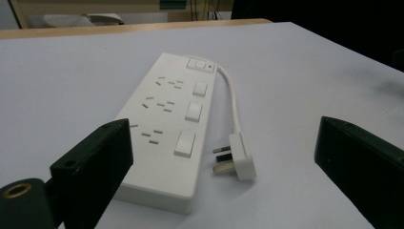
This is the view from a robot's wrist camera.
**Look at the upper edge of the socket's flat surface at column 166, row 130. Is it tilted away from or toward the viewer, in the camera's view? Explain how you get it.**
Normal (right, down, forward): [0.16, -0.74, -0.65]
Result: away from the viewer

